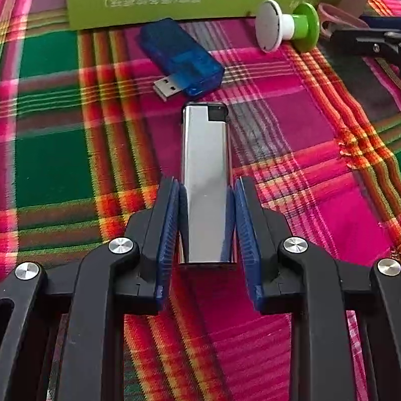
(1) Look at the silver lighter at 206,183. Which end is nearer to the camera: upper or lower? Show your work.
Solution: Ends: upper 205,102; lower 208,264
Axis, lower to upper (right, down, forward): (-0.01, -0.93, 0.37)
Result: lower
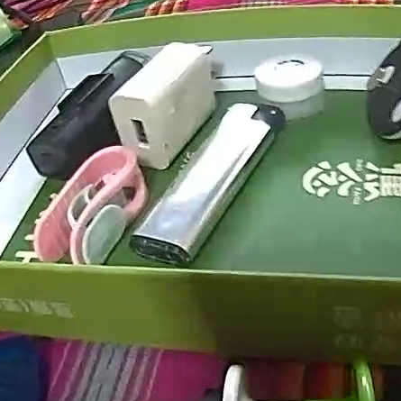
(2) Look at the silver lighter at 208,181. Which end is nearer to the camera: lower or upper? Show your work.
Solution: Ends: upper 268,101; lower 151,264
Axis, lower to upper (right, down, forward): (0.47, -0.66, 0.59)
Result: lower
